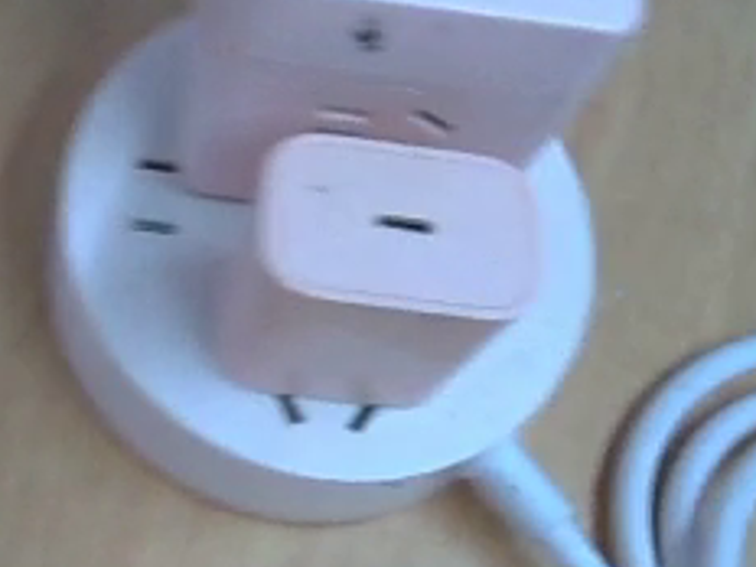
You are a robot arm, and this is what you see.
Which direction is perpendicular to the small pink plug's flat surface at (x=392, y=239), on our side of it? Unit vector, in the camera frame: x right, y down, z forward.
[0.29, -0.39, -0.87]

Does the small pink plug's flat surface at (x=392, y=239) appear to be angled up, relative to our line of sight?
yes

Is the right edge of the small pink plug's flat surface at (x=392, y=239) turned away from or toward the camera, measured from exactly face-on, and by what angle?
20° away

